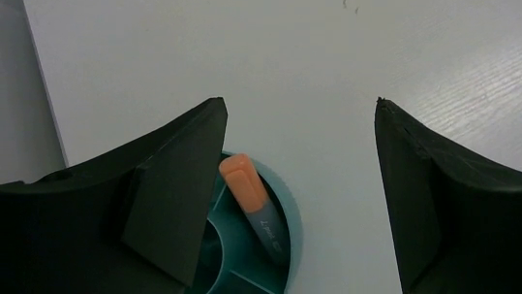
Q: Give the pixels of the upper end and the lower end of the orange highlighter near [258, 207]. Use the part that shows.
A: [230, 155] and [287, 263]
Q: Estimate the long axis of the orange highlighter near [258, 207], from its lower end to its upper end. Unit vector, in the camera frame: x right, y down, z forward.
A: [-0.40, -0.79, -0.46]
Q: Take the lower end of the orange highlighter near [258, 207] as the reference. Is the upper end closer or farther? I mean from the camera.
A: closer
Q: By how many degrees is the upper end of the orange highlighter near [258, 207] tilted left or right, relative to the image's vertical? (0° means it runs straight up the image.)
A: left by 28°
